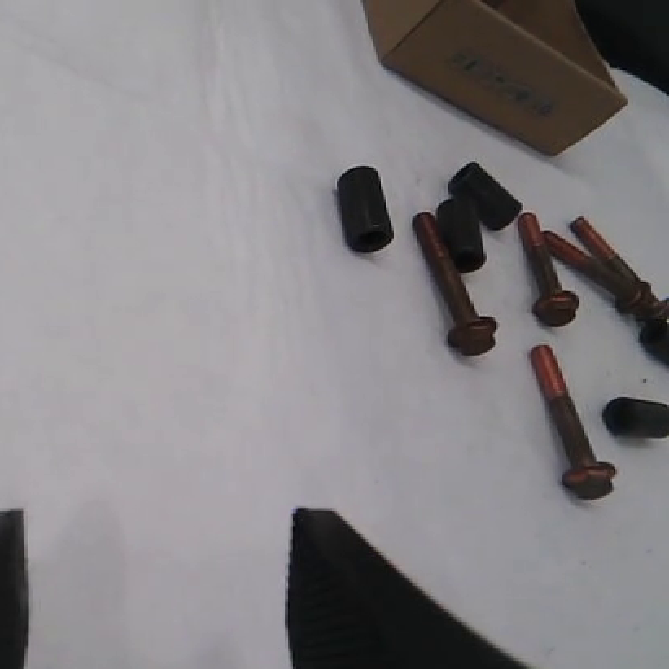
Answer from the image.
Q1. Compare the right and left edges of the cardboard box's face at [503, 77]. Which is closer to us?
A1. The left edge

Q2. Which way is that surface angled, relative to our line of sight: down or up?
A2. Down

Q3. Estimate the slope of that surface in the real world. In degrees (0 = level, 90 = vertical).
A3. 89 degrees

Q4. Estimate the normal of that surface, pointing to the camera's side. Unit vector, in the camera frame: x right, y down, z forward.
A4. [0.15, 0.83, -0.53]

